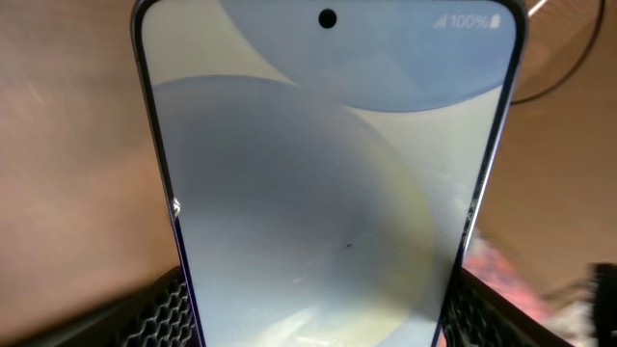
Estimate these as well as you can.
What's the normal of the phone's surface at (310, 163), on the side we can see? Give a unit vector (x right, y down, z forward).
[-0.04, 0.43, -0.90]

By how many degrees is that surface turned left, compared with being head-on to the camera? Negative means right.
2

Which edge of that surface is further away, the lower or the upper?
The lower edge

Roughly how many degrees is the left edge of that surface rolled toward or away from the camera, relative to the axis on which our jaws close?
Away from the camera by 2 degrees

